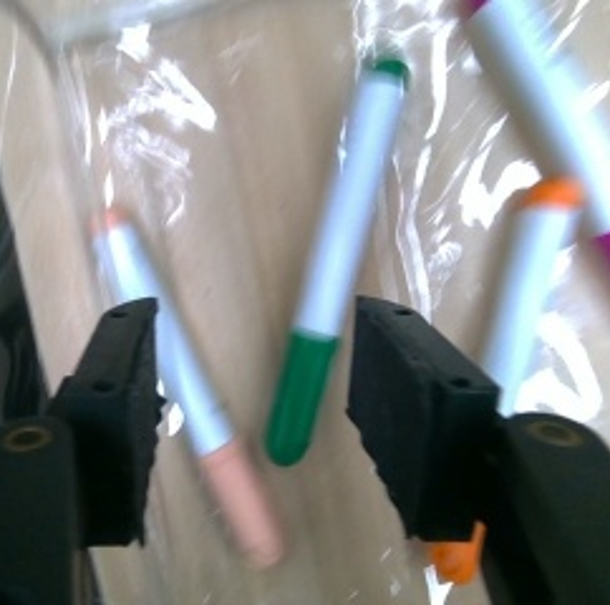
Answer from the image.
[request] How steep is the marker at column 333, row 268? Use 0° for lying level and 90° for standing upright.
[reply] 0 degrees
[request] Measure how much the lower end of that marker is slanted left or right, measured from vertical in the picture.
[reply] left by 15 degrees
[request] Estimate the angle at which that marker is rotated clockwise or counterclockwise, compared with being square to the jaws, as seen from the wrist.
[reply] clockwise by 14 degrees
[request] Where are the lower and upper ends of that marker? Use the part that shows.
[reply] column 278, row 464 and column 391, row 56
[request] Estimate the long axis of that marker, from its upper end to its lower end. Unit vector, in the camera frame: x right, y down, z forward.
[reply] [-0.26, 0.96, 0.06]
